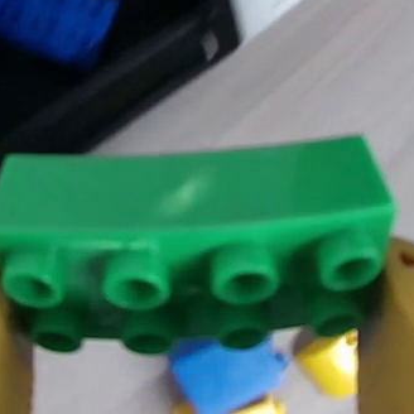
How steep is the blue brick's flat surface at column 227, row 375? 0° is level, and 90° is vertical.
1 degree.
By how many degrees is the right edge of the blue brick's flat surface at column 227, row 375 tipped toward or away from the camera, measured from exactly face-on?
Away by 14 degrees.
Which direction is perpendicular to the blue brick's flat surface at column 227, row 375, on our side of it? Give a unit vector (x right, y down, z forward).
[0.19, -0.02, -0.98]
